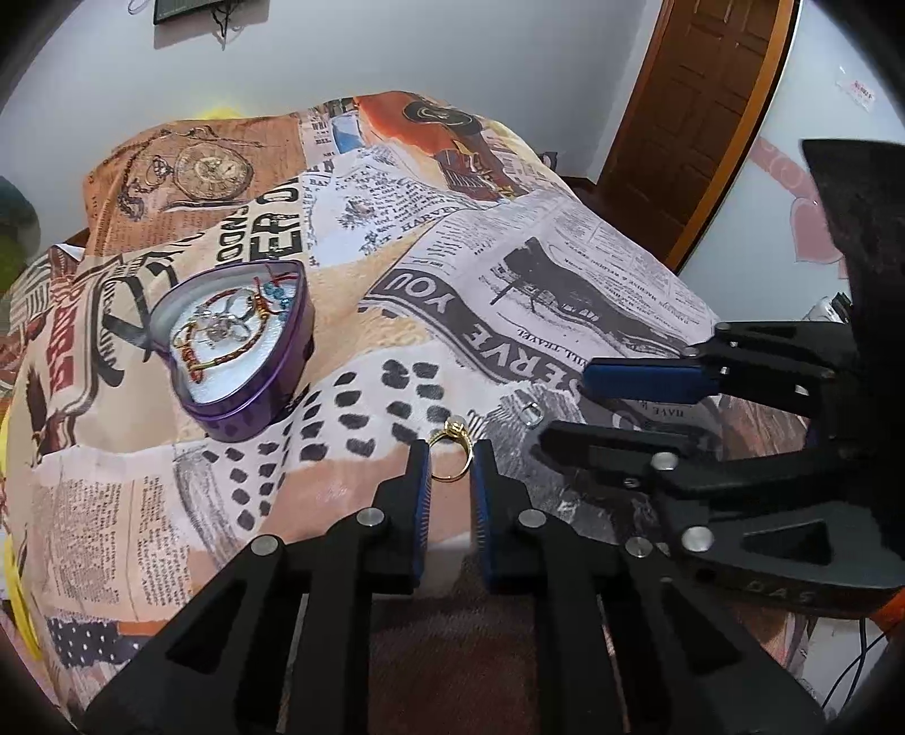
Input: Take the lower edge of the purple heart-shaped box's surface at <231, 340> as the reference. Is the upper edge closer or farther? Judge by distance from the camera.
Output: farther
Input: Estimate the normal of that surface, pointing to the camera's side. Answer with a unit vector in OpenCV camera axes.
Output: (0.12, -0.57, -0.81)
